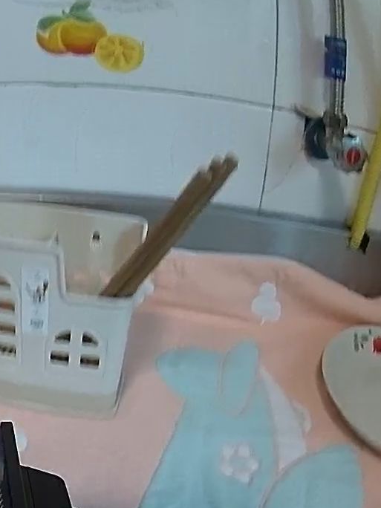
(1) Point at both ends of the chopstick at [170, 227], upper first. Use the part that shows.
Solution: [231, 153] and [107, 301]
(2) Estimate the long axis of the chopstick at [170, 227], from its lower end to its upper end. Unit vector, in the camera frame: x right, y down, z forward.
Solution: [0.53, -0.52, -0.66]
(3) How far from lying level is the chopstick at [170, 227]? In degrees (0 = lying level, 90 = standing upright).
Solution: 57 degrees
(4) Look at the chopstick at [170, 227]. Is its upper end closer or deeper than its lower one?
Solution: Closer
